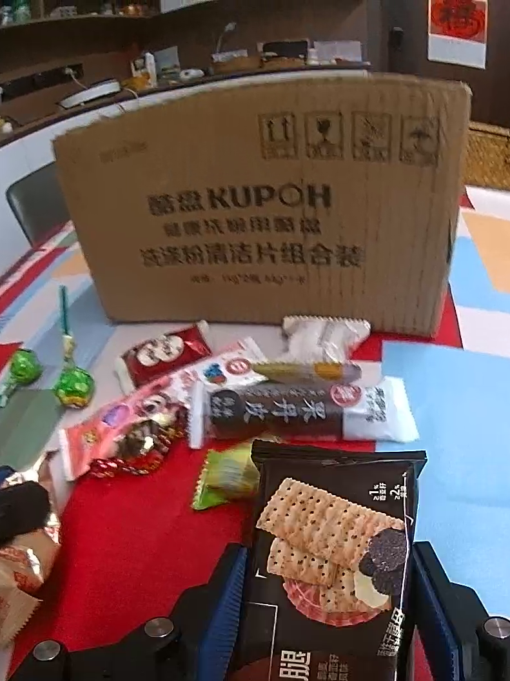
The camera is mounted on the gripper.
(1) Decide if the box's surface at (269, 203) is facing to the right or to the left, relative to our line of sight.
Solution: To the left.
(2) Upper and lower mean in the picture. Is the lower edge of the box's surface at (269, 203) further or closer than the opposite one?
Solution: Further.
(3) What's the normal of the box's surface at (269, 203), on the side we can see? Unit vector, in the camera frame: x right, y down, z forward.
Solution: x=-0.29, y=0.64, z=-0.71
